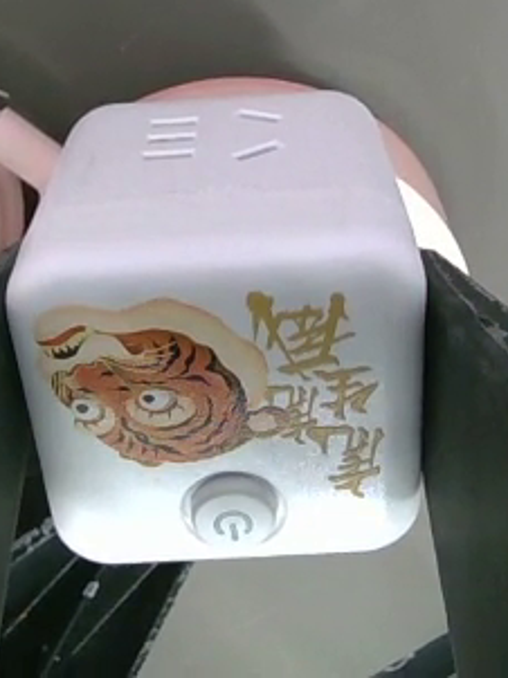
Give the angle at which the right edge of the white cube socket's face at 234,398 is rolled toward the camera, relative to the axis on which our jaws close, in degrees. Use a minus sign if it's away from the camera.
2
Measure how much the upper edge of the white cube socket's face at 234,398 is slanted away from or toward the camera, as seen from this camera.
36° toward
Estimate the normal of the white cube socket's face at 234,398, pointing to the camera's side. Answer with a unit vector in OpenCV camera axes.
[-0.02, 0.53, -0.85]
